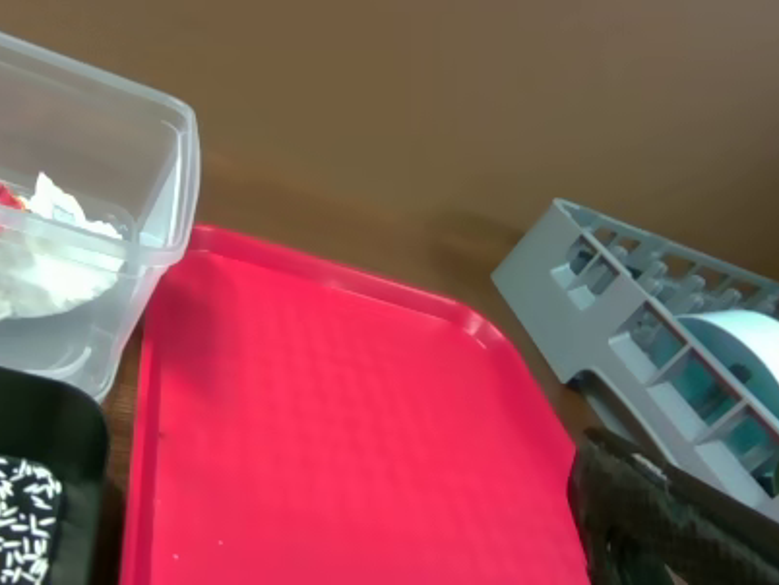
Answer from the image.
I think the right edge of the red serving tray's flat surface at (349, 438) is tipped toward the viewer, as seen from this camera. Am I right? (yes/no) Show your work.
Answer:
Normal (right, down, forward): (0.47, -0.76, -0.44)
Result: No
